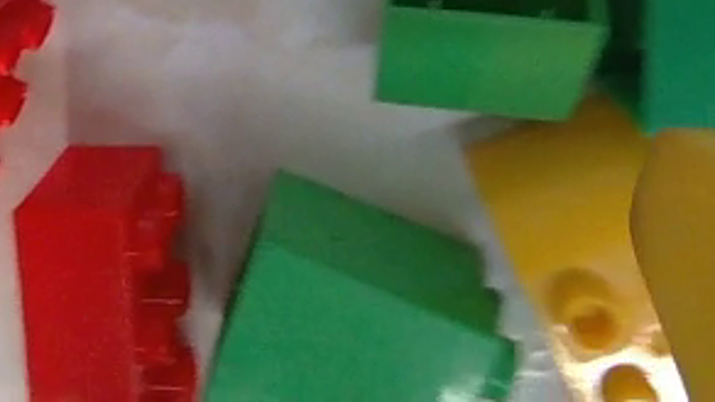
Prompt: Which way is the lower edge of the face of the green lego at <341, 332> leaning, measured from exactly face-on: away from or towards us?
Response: away

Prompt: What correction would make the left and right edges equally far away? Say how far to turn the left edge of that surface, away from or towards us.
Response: turn it towards us by 2 degrees

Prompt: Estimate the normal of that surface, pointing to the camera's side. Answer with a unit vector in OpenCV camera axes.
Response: (0.00, 0.36, -0.93)

